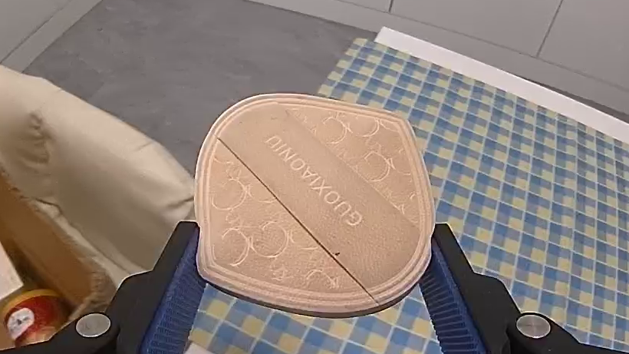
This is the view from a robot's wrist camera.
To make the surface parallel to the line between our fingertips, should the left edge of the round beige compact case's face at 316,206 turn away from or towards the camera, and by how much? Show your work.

Normal (right, down, forward): (-0.02, -0.47, -0.88)
Line between the fingertips: (1.00, 0.00, 0.03)
Result: turn it 2 deg towards the camera

